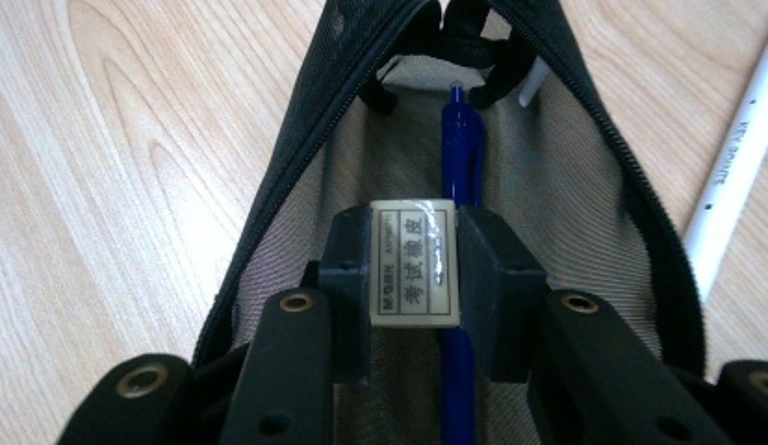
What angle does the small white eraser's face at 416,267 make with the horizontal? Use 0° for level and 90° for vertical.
4 deg
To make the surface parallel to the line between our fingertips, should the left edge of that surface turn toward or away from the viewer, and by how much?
0 deg
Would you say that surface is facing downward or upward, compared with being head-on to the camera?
up
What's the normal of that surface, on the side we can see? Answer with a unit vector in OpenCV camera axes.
(0.03, -0.27, -0.96)
